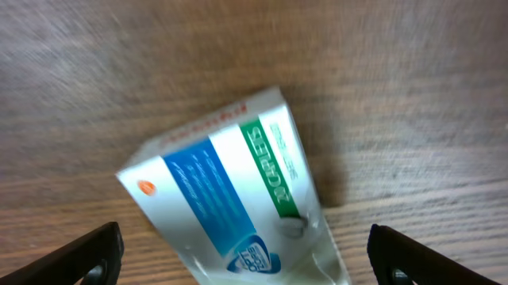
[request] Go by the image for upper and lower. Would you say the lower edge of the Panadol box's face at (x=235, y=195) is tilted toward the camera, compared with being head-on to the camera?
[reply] No.
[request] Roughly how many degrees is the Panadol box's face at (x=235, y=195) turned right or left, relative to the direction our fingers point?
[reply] 0°.
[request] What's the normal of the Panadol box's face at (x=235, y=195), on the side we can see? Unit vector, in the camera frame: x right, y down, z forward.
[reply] (-0.01, 0.35, -0.94)
